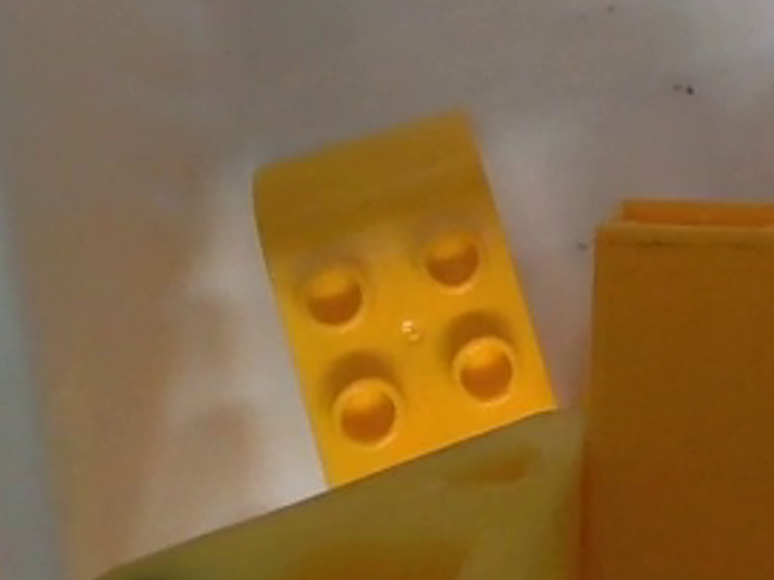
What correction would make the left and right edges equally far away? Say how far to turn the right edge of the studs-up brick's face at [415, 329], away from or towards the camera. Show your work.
Normal (right, down, forward): x=-0.08, y=-0.12, z=-0.99
Result: Turn it away from the camera by 3°.
